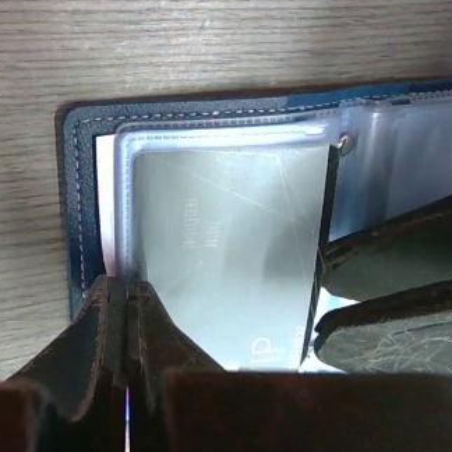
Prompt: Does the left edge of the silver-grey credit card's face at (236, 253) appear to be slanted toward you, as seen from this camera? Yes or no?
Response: yes

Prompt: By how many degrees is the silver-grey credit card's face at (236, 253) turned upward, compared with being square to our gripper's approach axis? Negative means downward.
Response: 29

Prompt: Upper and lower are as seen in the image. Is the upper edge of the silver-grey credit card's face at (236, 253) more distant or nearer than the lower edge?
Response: nearer

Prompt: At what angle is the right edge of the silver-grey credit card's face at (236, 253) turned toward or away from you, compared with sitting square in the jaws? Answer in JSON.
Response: {"direction": "away", "degrees": 12}

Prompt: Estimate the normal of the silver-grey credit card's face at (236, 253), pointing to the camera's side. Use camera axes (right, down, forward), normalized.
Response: x=0.36, y=0.38, z=-0.85

